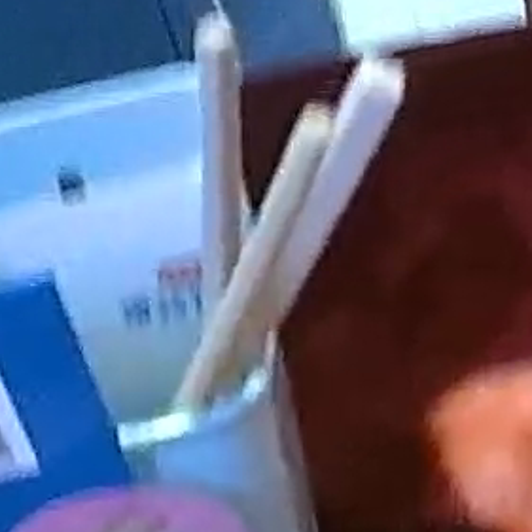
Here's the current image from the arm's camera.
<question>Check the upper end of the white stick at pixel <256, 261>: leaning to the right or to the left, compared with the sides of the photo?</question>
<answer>to the right</answer>
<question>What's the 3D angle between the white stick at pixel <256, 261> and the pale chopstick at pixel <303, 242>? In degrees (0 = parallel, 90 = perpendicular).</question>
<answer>2°</answer>
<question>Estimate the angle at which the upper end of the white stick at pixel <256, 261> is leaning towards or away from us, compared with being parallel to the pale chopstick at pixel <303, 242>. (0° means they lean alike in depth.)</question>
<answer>away from us by 1°</answer>
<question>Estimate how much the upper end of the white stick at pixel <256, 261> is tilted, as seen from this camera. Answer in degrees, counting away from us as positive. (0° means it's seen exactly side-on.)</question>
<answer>-37</answer>
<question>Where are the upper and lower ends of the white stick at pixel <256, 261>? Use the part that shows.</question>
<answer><324, 107> and <184, 413></answer>
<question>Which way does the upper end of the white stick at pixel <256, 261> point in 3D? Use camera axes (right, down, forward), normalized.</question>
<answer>[0.35, -0.73, -0.59]</answer>
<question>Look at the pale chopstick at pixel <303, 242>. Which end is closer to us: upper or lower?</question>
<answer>the upper end</answer>
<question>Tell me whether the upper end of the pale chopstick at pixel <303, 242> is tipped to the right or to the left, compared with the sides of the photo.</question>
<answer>to the right</answer>
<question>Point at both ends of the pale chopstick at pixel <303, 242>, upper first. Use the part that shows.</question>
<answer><395, 62> and <205, 420></answer>
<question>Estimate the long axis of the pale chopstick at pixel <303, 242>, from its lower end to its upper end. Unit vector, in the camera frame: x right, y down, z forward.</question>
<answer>[0.37, -0.70, -0.60]</answer>
